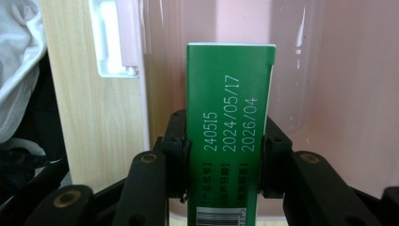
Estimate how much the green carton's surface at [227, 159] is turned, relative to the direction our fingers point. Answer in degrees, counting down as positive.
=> -5
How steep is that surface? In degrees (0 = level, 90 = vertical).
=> 2°.
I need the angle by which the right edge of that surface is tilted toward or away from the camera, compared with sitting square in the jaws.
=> 2° toward.
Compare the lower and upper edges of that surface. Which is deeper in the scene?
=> Lower.
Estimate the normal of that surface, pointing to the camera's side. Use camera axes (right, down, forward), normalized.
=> x=-0.02, y=0.23, z=-0.97
